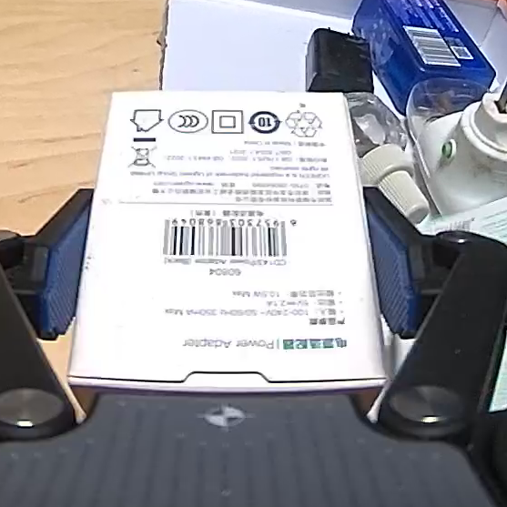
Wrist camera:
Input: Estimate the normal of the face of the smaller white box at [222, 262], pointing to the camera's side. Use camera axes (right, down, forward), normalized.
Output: (0.01, -0.55, -0.84)
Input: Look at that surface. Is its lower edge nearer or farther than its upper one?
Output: Nearer
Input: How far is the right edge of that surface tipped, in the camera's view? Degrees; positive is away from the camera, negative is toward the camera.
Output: -2
